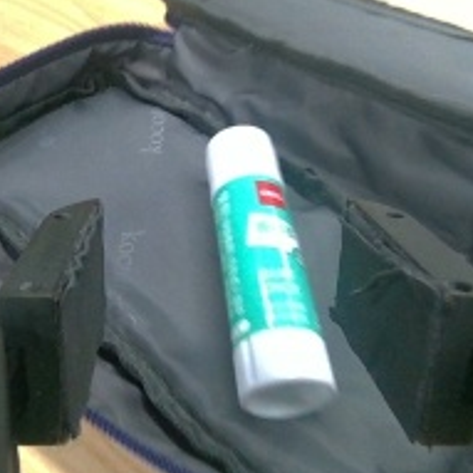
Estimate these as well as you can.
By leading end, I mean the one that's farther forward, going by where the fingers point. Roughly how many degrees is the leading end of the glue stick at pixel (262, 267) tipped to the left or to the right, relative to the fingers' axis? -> Left by 4 degrees.
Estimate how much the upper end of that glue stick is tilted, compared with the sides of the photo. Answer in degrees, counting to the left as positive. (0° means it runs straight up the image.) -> 11
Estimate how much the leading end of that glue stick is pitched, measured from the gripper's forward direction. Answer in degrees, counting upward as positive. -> 31
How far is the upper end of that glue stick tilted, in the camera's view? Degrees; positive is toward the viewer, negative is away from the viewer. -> -36
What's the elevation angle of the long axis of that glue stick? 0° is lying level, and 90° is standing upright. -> 0 degrees.
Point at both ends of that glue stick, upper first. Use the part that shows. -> (234, 126) and (293, 417)
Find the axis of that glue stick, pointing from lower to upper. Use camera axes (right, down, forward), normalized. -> (-0.13, -0.79, 0.60)
